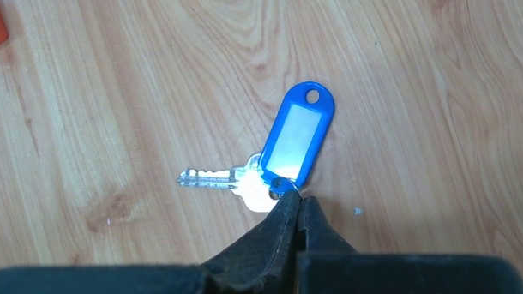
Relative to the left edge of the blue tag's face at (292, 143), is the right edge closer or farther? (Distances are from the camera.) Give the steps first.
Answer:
Normal (right, down, forward): [-0.34, -0.04, -0.94]
Result: closer
